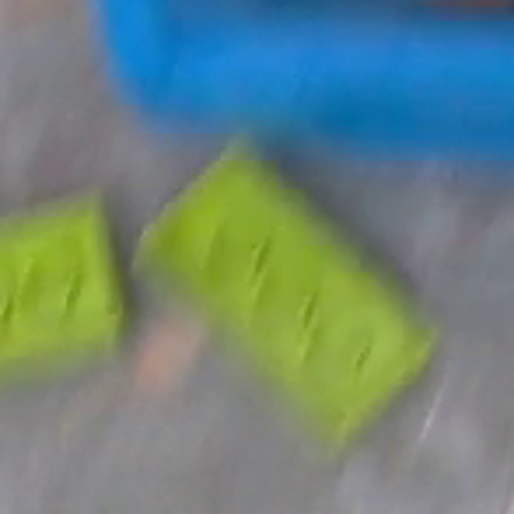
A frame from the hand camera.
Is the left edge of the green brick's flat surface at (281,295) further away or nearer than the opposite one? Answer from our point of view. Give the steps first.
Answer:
Normal (right, down, forward): x=-0.22, y=-0.15, z=-0.96
Result: further away
